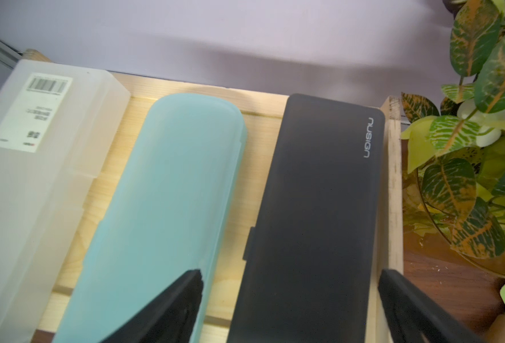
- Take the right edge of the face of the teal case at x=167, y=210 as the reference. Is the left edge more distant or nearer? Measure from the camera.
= More distant.
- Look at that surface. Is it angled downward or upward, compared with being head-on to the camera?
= Up.
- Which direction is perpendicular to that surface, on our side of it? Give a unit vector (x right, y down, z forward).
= (-0.12, -0.32, -0.94)
